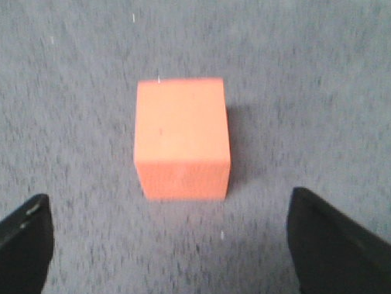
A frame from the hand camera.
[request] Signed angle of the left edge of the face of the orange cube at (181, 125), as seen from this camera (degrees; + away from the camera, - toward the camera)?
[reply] 3
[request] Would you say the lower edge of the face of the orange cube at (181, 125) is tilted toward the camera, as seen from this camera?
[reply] Yes.
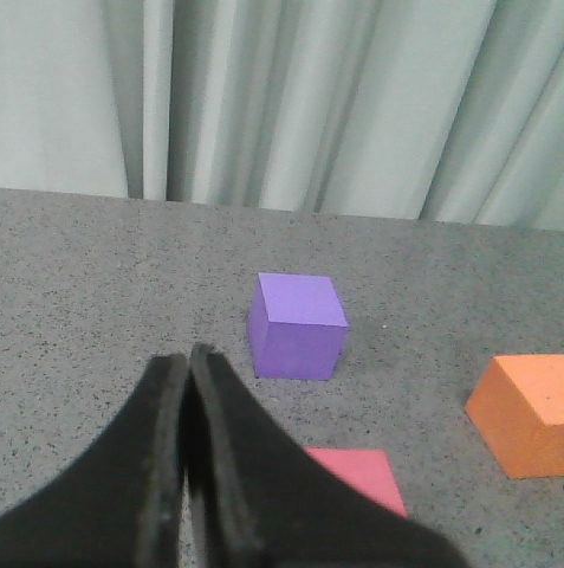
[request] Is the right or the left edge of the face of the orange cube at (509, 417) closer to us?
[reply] Right.
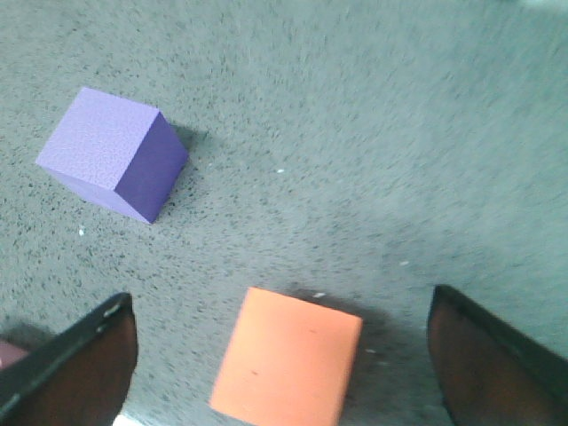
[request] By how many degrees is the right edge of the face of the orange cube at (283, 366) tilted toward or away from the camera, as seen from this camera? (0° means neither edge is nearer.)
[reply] 6 deg toward.
